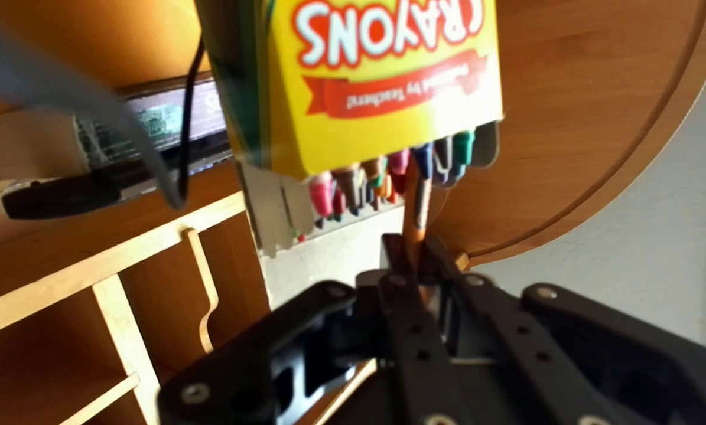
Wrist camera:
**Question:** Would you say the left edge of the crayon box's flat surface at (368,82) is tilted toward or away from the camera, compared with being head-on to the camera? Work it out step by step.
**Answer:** Normal (right, down, forward): [0.47, 0.20, -0.86]
Result: toward

